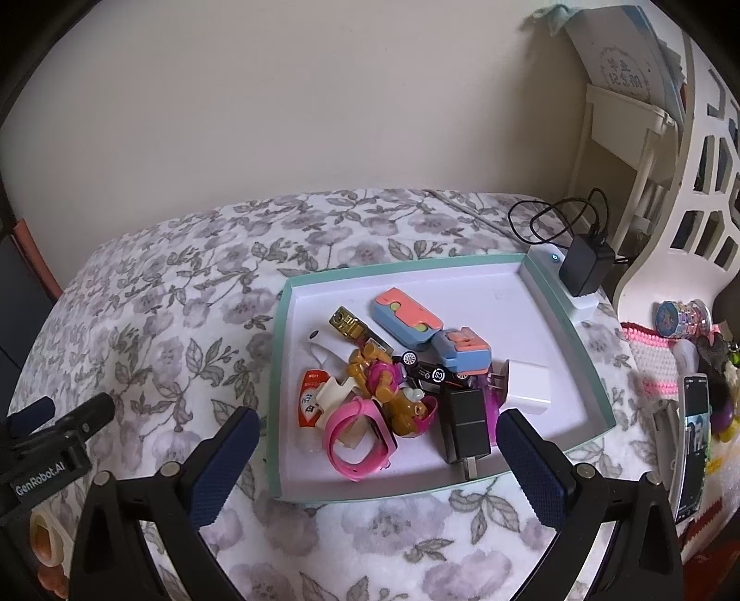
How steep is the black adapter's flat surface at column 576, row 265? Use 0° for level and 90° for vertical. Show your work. Normal (right, down, forward): x=-0.97, y=0.21, z=-0.08
Up: x=-0.08, y=-0.68, z=-0.73
Result: 89 deg
